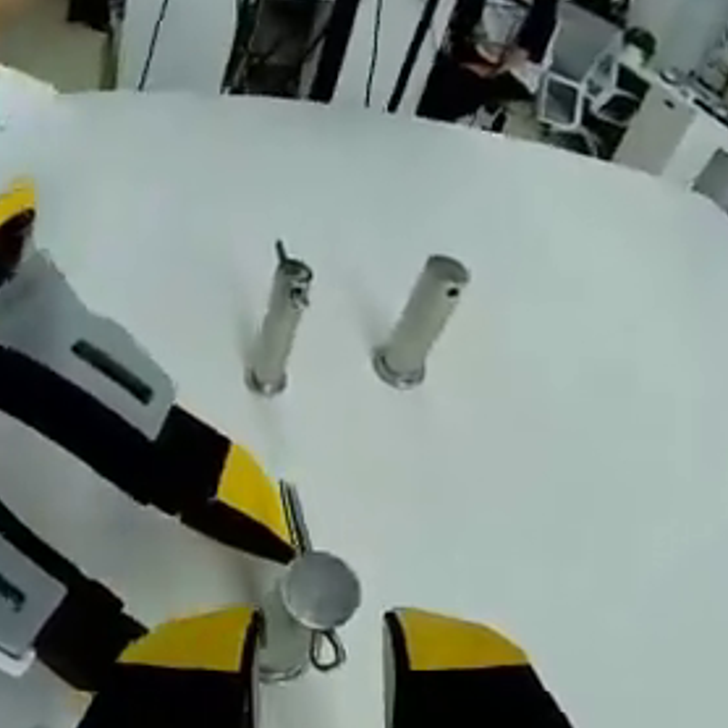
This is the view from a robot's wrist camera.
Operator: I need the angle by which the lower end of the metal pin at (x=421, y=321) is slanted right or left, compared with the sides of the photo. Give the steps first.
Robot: Ends: lower (x=388, y=383); upper (x=453, y=258)
Result: 28° left
